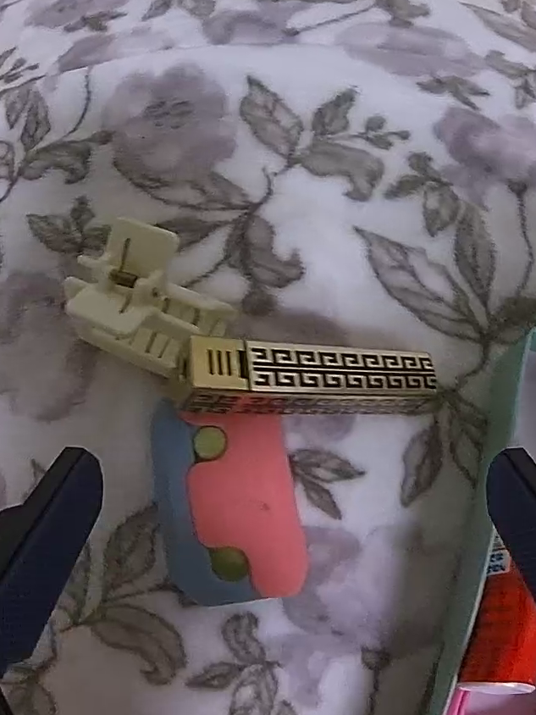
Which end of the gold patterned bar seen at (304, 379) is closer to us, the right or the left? The left end
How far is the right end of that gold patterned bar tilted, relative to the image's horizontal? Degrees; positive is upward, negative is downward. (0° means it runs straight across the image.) -3
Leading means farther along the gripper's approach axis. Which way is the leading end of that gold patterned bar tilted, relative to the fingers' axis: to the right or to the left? To the right
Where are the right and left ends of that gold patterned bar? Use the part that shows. (437, 384) and (172, 371)
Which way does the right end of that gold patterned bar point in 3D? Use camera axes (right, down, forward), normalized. (0.92, 0.07, 0.38)
